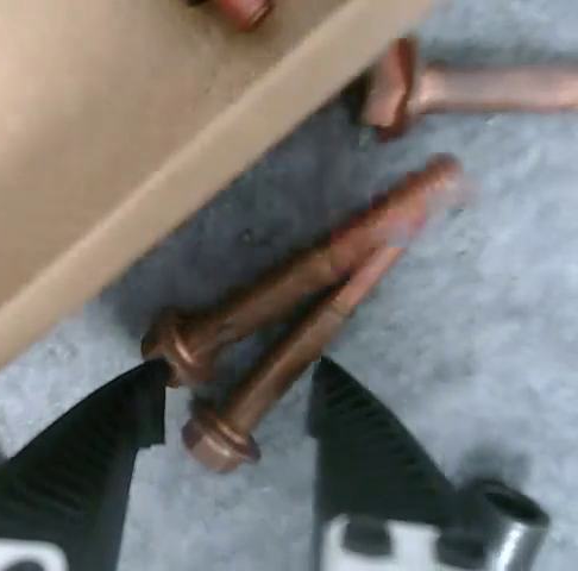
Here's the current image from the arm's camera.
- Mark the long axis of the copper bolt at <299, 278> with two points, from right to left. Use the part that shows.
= <464, 171> and <153, 372>
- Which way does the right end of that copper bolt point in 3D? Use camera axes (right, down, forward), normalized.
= (0.83, -0.55, 0.06)
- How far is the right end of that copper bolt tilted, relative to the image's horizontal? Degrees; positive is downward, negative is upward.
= -33
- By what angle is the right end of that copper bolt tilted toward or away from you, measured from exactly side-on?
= 5 degrees away from me.
